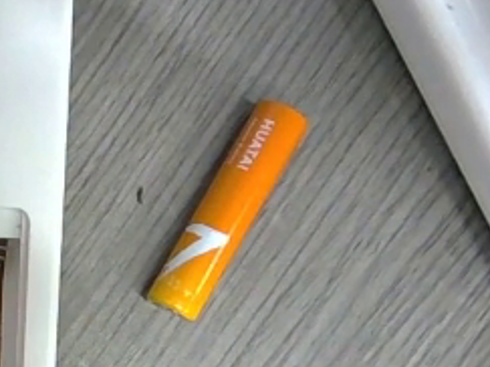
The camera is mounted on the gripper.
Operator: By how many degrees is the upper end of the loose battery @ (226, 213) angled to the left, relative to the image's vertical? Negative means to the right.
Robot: -30
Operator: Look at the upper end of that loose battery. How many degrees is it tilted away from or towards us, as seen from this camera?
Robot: 13° away from us
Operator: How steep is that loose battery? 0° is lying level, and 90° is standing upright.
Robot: 1°
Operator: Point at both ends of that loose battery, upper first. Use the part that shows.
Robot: (288, 105) and (168, 312)
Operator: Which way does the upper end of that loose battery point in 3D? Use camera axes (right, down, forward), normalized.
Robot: x=0.46, y=-0.85, z=0.26
